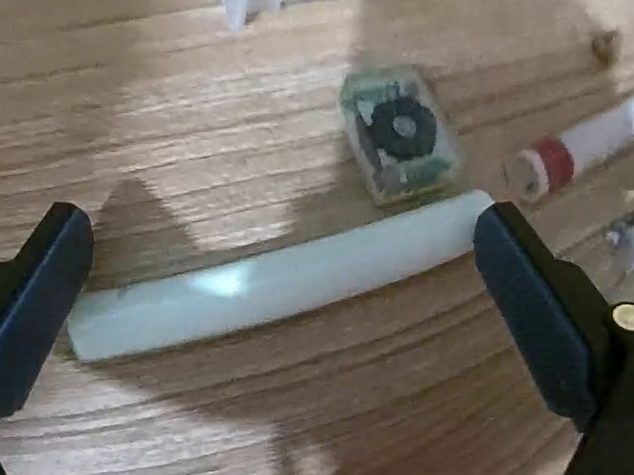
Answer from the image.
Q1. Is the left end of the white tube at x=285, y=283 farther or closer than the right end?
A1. Closer

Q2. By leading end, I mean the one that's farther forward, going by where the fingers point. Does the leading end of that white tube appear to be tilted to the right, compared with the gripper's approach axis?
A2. Yes

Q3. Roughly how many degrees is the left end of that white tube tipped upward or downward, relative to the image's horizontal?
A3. Down by 17°

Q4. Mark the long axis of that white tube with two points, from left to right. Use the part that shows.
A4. x=68, y=334 and x=495, y=207

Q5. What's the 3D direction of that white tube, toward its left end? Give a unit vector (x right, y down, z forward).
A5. [-0.93, 0.29, -0.22]

